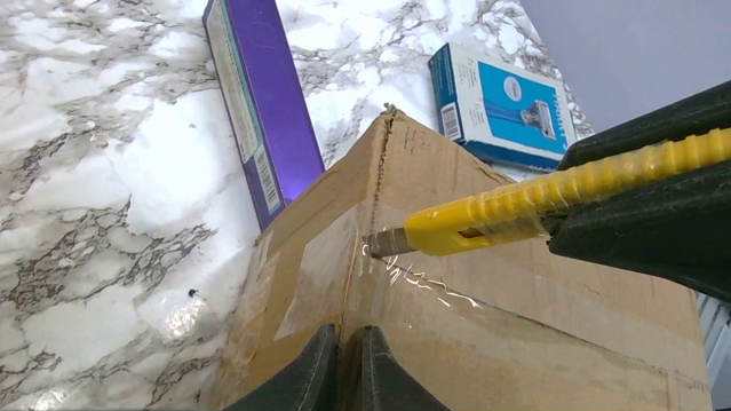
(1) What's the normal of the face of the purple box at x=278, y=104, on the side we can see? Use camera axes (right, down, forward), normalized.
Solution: x=0.50, y=-0.38, z=-0.78
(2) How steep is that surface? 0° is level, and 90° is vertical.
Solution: 0 degrees.
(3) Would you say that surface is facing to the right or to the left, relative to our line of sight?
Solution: Right.
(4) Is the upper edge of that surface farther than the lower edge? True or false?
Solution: True.
